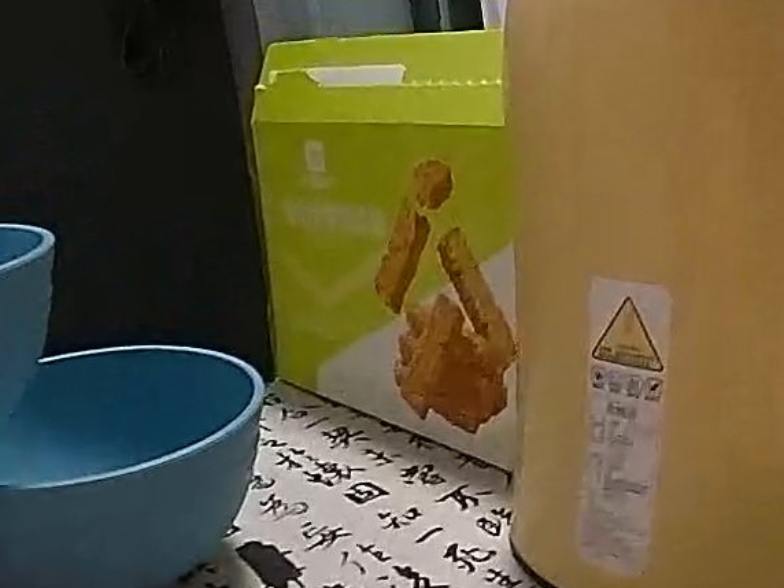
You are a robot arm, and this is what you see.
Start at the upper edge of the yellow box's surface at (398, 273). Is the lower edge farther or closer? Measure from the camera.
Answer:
Farther.
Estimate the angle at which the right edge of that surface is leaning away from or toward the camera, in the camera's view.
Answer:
Toward by 48°.
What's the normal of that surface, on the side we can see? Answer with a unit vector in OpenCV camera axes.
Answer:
(-0.74, 0.19, -0.65)
